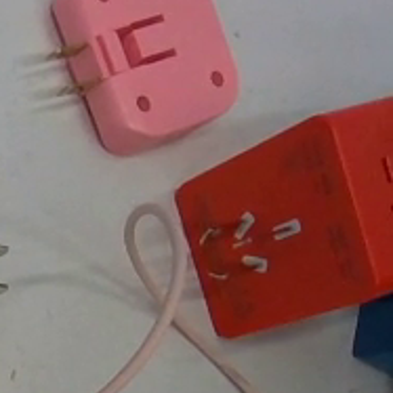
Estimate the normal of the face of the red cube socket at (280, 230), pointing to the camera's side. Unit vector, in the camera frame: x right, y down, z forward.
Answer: x=-0.64, y=0.19, z=-0.75
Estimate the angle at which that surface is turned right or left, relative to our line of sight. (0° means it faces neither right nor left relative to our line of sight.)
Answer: 37° left.
